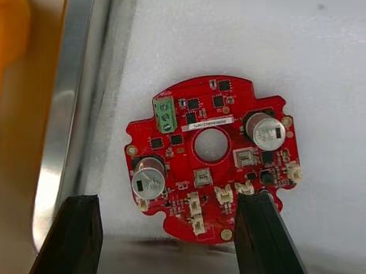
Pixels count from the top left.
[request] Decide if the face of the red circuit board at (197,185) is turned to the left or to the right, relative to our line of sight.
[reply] right
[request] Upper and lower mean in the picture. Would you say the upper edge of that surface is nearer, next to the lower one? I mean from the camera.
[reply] yes
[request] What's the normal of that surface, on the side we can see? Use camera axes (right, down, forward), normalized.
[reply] [0.09, 0.28, -0.96]
